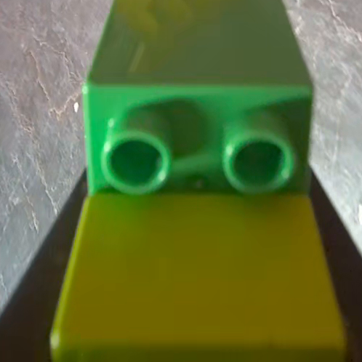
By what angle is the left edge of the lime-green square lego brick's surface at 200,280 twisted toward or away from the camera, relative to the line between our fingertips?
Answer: 0°
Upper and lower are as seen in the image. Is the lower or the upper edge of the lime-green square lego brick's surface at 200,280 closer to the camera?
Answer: lower
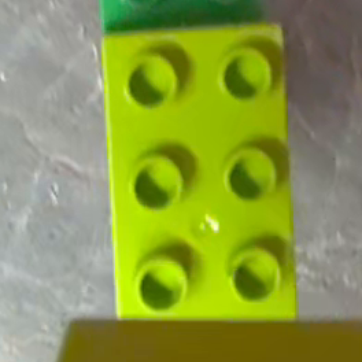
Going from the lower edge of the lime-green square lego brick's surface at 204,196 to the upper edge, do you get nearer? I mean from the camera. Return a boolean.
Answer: true
